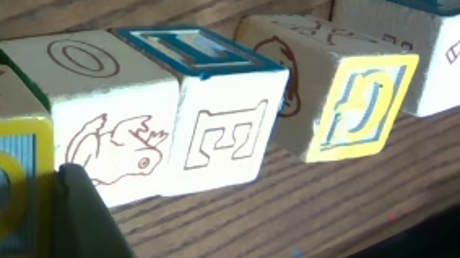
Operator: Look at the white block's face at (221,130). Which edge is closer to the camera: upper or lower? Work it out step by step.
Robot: Normal (right, down, forward): x=0.67, y=0.45, z=-0.58
Result: Upper
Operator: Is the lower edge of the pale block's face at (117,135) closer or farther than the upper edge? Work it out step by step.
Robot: Normal (right, down, forward): x=0.67, y=0.45, z=-0.59
Result: Farther
